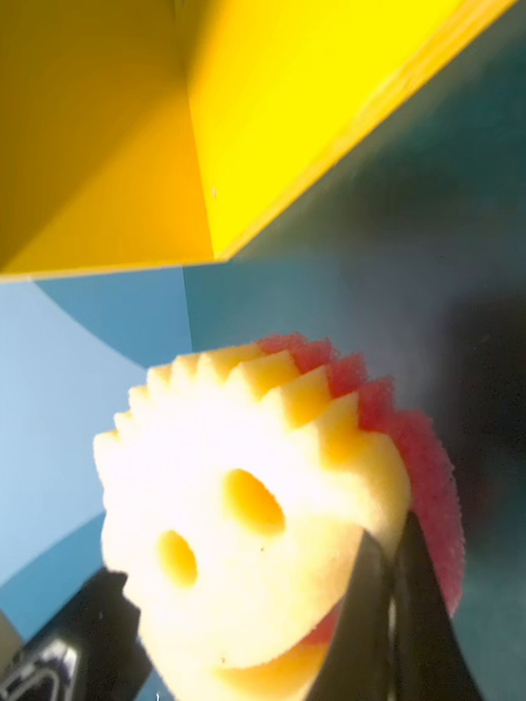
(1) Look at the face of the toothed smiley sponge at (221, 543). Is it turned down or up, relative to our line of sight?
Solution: Down
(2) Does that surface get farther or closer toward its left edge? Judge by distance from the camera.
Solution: Farther
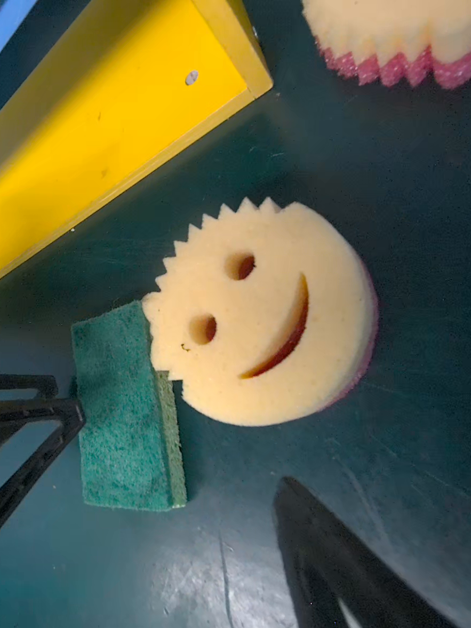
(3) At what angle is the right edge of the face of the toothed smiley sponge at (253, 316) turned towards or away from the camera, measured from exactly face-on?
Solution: 21 deg towards
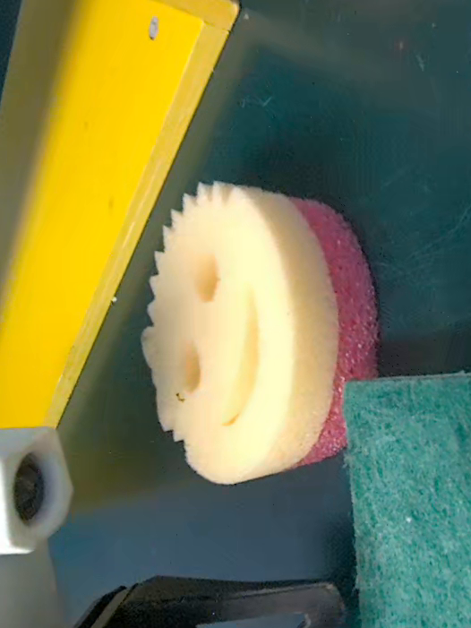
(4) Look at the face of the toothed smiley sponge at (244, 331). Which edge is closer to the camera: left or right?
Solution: Right
